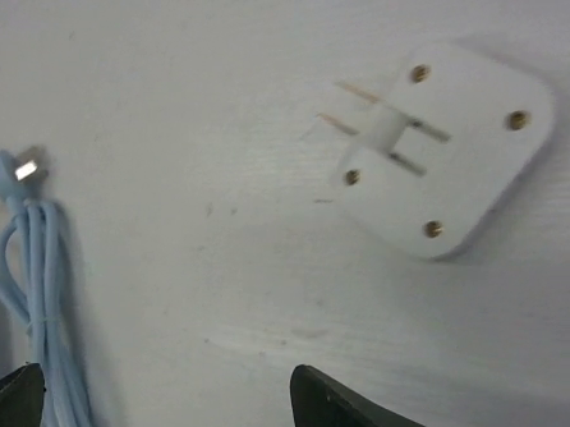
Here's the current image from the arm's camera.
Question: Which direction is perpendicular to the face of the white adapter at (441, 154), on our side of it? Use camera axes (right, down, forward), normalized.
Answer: (-0.51, -0.08, -0.85)

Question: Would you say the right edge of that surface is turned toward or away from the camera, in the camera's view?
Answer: toward

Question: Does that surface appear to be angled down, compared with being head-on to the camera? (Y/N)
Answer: N

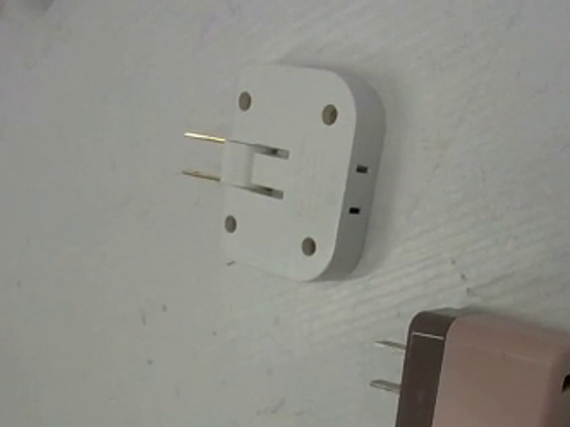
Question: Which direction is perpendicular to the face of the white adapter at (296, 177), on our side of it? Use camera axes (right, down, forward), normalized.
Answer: (-0.66, -0.05, -0.75)

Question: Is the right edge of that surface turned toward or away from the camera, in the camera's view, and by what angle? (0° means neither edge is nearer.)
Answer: toward by 41 degrees

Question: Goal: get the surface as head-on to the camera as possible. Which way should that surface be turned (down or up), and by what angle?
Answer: turn it down by 7 degrees

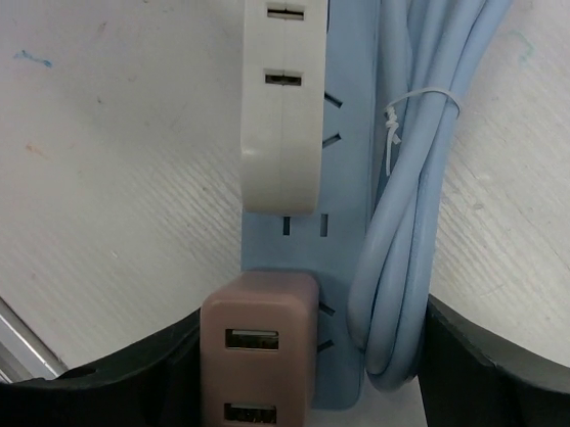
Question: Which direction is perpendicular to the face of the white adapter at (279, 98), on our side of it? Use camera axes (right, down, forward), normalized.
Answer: (-0.03, 0.03, -1.00)

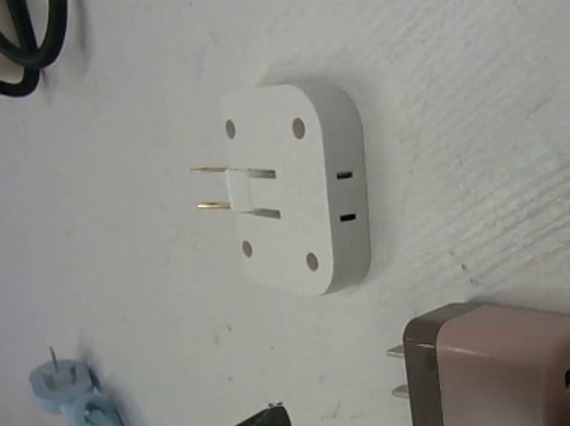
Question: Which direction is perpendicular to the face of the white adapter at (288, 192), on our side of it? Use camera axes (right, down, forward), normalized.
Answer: (-0.80, 0.15, -0.58)

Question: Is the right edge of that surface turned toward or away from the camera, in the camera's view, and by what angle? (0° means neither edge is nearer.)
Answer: toward by 54 degrees

